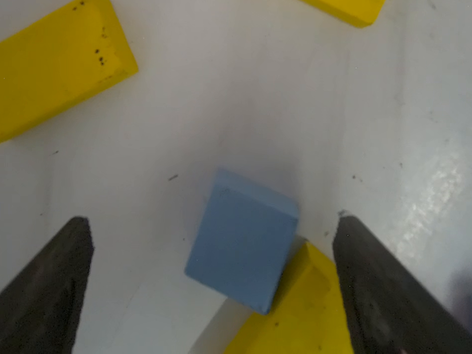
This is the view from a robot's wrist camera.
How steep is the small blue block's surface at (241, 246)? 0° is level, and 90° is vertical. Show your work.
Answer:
Normal (right, down, forward): x=-0.06, y=0.28, z=-0.96
Up: x=-0.08, y=0.30, z=-0.95
Result: 2°
